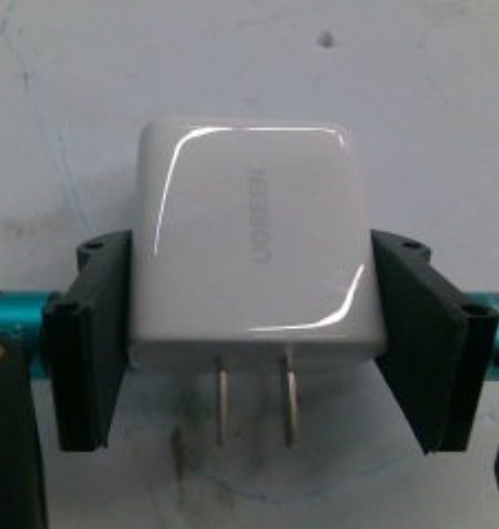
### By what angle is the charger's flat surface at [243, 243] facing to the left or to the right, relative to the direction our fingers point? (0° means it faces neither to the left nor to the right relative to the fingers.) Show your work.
Normal (right, down, forward): [0.13, -0.37, -0.92]
Fingers: [-0.09, -0.30, 0.95]
Result: 3 degrees to the right

